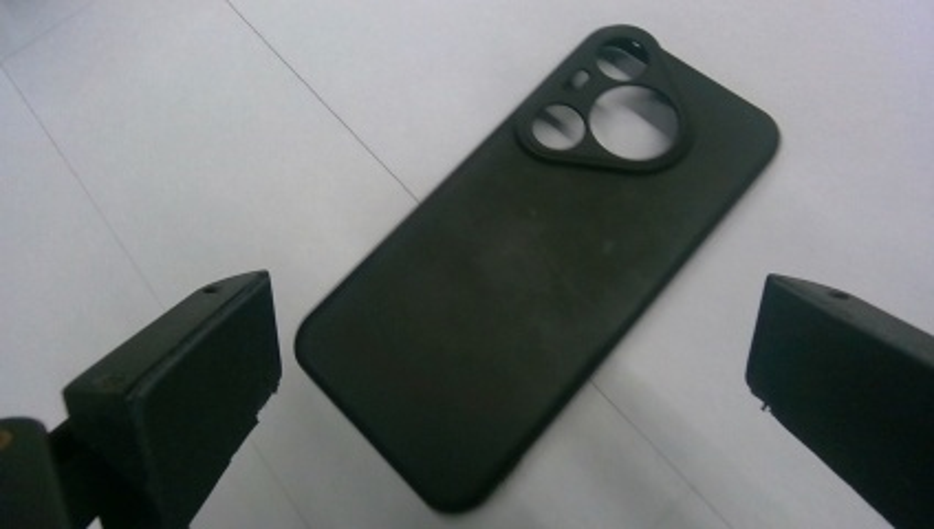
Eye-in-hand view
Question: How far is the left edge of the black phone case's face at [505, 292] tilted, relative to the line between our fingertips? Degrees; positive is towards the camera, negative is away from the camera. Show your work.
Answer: Normal (right, down, forward): [-0.07, -0.30, -0.95]
Line between the fingertips: [1.00, 0.01, 0.01]
Result: -4

